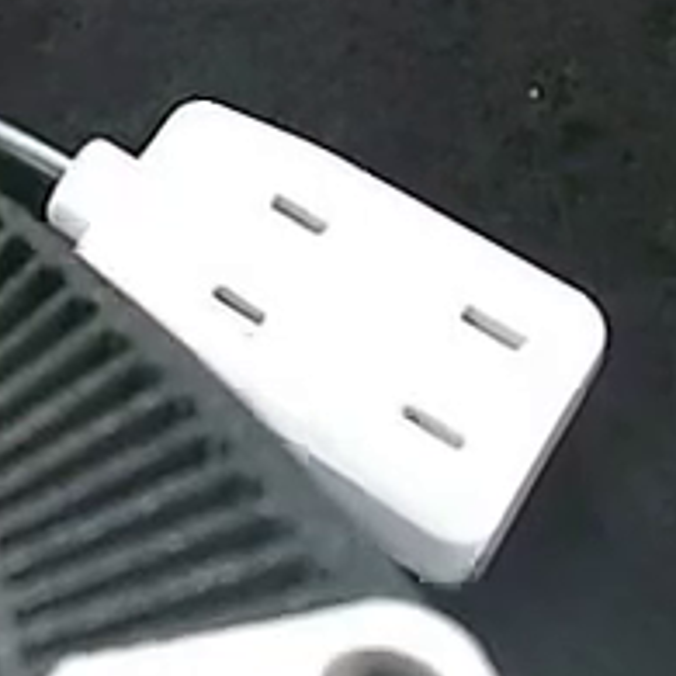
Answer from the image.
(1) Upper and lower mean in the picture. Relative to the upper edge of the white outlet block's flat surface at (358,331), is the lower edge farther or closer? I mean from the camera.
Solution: Closer.
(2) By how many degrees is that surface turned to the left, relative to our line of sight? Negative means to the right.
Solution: -6
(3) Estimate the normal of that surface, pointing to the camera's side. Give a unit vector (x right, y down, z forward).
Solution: x=0.08, y=-0.34, z=-0.94
